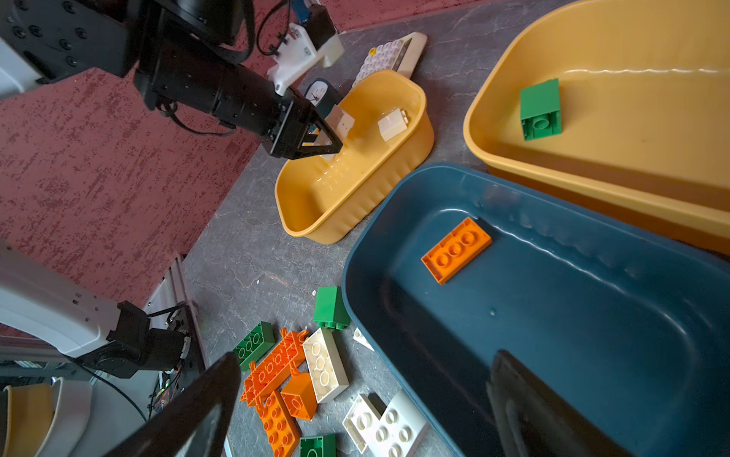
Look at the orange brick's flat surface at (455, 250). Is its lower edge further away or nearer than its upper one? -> Nearer
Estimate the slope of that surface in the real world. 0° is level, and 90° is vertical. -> 3 degrees
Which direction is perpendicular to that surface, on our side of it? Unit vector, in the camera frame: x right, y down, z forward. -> x=-0.58, y=-0.42, z=-0.70
